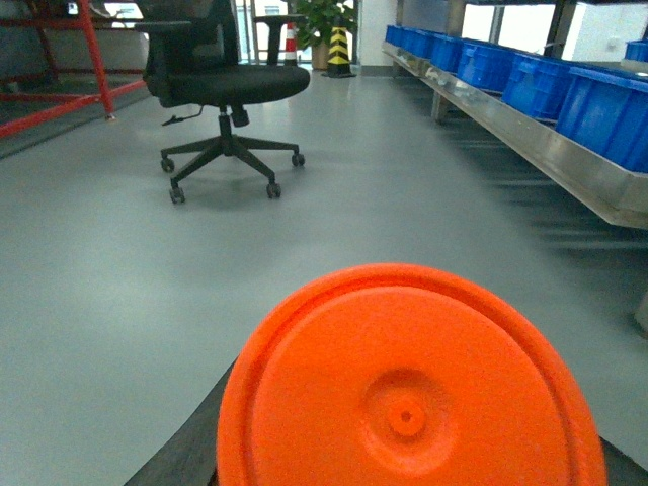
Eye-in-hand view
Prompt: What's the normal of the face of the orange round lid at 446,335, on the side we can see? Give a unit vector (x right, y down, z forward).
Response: [-0.09, -0.12, -0.99]

